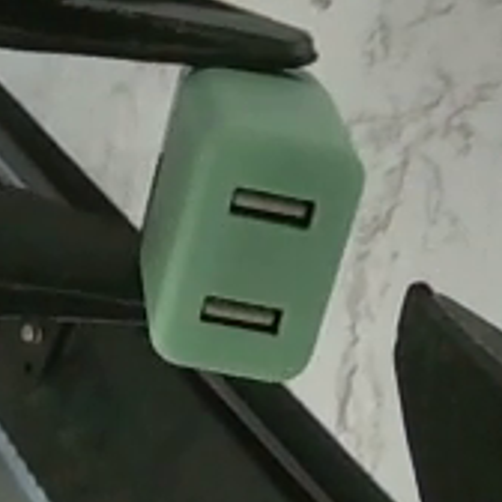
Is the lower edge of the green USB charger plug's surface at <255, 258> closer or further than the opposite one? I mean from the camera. further
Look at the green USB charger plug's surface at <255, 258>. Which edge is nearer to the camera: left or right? left
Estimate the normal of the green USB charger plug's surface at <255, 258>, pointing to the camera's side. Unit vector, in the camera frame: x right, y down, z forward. [0.21, 0.40, -0.89]
